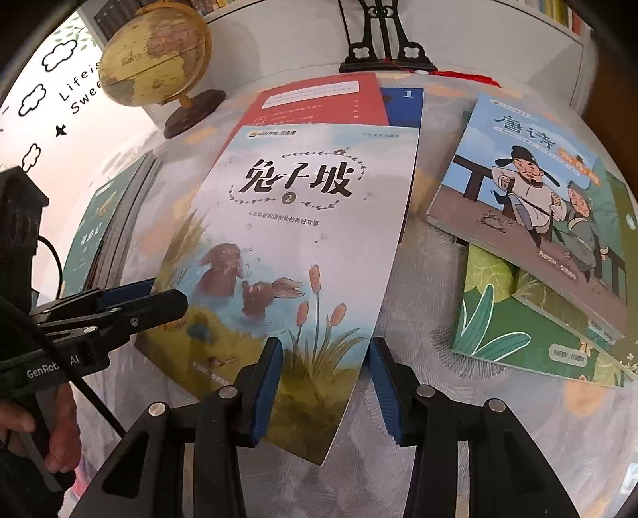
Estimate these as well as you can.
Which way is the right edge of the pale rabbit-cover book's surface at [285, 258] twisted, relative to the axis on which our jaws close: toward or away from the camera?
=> Toward the camera.
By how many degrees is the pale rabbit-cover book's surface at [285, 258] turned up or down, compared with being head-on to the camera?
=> Up by 26 deg.
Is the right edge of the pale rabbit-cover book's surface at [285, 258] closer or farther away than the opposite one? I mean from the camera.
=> Closer.
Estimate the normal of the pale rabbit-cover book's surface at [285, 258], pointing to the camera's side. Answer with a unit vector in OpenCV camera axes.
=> (-0.22, -0.40, -0.89)
